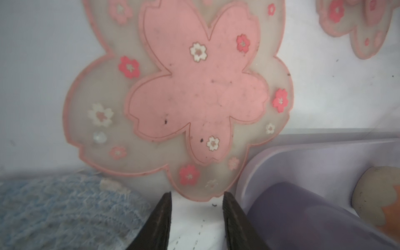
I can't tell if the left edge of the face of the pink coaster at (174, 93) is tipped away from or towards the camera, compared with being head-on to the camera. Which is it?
towards
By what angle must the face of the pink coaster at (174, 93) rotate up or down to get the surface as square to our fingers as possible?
turn it 13 deg down
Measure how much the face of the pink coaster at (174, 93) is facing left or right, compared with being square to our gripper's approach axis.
21 deg right
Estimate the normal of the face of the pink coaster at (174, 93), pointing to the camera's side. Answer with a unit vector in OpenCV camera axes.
[0.36, 0.24, -0.90]
